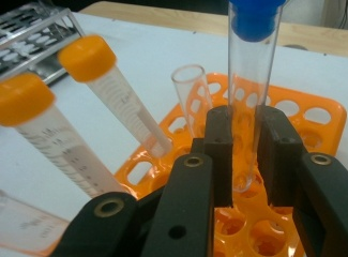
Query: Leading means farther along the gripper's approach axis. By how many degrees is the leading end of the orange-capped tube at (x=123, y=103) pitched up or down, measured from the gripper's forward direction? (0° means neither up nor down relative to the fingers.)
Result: Down by 53°.
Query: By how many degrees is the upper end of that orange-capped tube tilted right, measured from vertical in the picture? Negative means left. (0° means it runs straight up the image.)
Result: -39
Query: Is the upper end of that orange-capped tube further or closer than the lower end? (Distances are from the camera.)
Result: Closer.
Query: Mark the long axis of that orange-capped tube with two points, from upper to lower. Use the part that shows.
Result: (x=74, y=42) and (x=165, y=153)
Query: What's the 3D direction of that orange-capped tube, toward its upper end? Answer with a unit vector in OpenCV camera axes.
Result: (-0.35, -0.57, -0.75)
